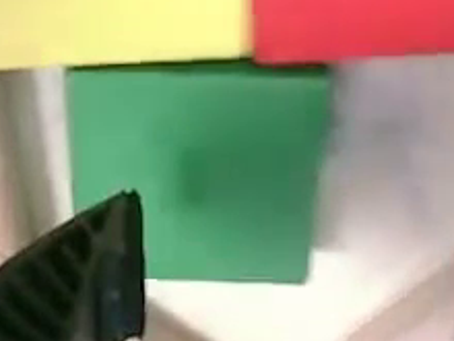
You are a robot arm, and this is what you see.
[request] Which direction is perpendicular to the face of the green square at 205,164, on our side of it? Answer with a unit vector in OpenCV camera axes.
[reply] x=-0.01, y=0.56, z=-0.83
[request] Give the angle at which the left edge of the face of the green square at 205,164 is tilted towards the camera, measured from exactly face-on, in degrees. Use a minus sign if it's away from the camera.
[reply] -2
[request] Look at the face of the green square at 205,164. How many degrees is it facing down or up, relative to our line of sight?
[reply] 34° down
